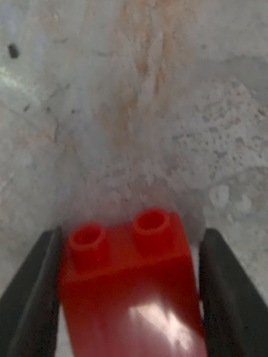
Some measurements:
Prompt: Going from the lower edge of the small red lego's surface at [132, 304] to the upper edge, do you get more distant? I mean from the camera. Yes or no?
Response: no

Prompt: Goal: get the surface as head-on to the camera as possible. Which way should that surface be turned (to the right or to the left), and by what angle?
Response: turn it 3 deg to the left

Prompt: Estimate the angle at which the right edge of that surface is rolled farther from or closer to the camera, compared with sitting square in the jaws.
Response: 1 deg farther from the camera

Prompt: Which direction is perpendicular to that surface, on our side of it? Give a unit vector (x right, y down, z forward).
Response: [0.04, 0.42, -0.91]

